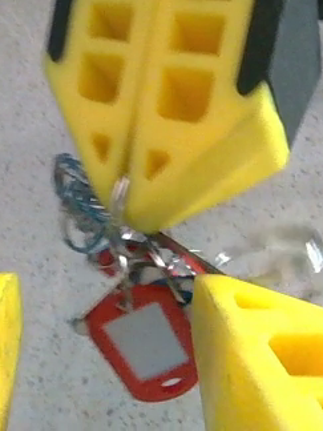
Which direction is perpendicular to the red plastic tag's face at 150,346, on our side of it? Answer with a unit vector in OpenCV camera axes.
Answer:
(-0.13, 0.52, -0.84)
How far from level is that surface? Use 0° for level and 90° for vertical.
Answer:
60°
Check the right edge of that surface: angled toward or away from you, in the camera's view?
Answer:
Toward me
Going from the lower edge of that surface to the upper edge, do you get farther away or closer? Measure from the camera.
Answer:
Closer
